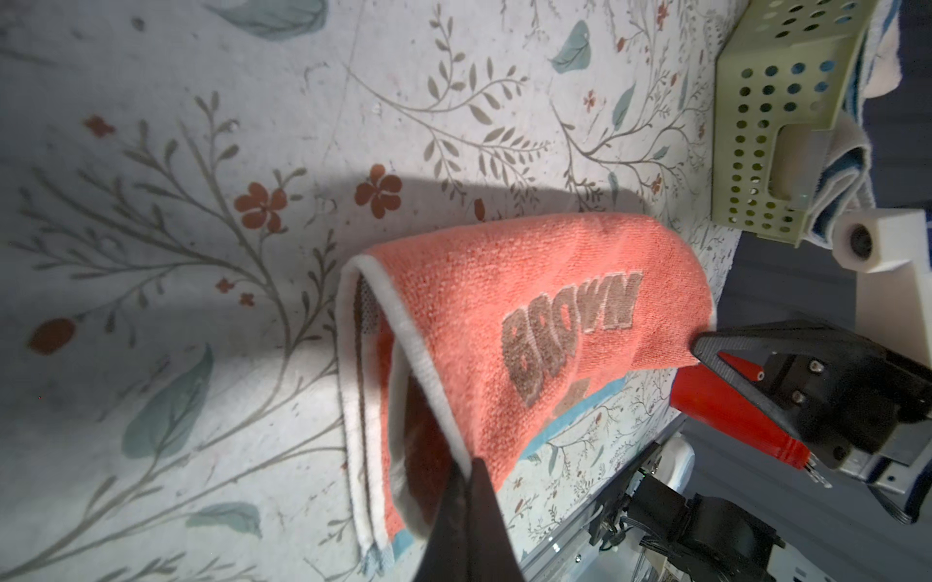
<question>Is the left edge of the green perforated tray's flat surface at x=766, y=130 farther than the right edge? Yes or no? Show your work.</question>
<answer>Normal (right, down, forward): x=-0.65, y=0.74, z=-0.15
Result: yes</answer>
